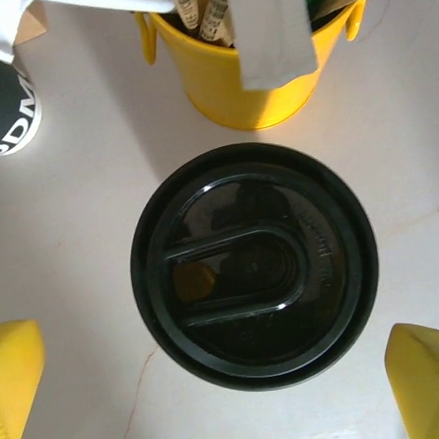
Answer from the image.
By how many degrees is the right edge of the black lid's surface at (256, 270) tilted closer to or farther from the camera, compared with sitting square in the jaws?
Closer to the camera by 5°
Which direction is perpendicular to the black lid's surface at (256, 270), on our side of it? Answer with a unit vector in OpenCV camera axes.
(-0.08, 0.00, -1.00)
